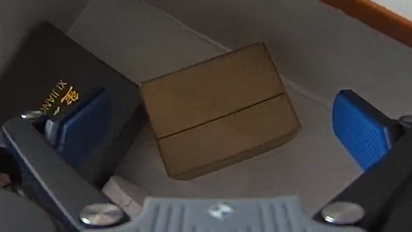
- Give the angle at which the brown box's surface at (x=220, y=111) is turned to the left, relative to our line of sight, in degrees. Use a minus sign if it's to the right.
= 2
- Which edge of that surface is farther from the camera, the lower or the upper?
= the upper edge
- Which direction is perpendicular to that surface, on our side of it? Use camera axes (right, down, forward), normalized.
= (-0.07, -0.14, -0.99)
